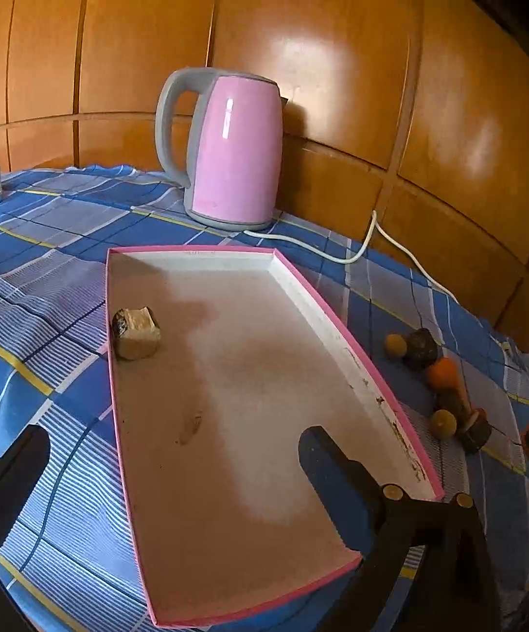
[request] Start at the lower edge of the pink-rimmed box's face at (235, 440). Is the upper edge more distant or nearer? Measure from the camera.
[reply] More distant
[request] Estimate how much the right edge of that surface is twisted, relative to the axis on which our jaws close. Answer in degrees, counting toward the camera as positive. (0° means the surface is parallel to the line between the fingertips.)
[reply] -3
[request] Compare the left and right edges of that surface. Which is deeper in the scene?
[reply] The right edge
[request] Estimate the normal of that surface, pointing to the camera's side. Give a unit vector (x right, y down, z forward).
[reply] x=0.27, y=-0.77, z=-0.58
